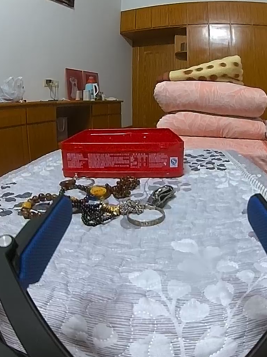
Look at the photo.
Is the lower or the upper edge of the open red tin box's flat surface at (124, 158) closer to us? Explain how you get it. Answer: Normal (right, down, forward): (-0.03, 0.33, -0.95)
Result: the upper edge
